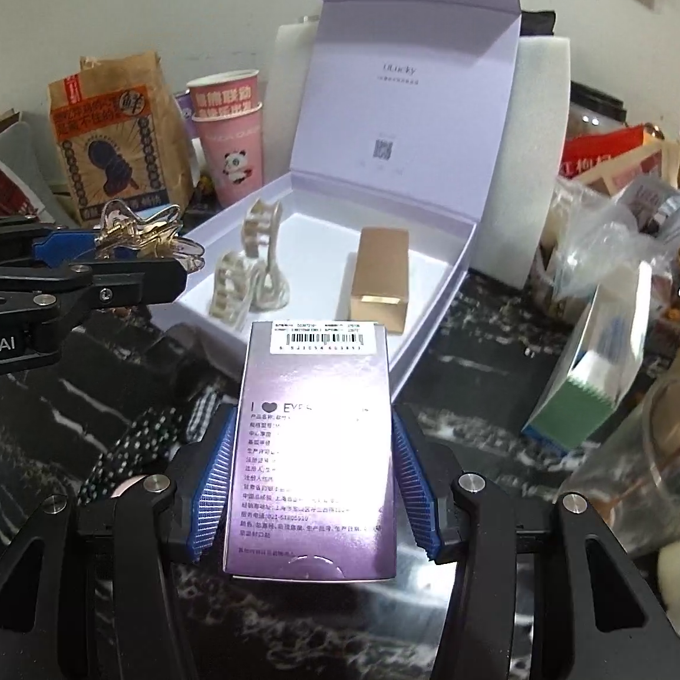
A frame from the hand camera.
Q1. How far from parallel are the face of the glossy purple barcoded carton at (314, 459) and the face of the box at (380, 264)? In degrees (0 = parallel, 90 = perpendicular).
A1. 10 degrees

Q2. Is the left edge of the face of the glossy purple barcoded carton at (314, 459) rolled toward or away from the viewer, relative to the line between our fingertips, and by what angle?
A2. 1 degree away from the viewer

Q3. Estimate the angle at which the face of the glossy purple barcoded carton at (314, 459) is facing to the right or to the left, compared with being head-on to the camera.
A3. 0 degrees

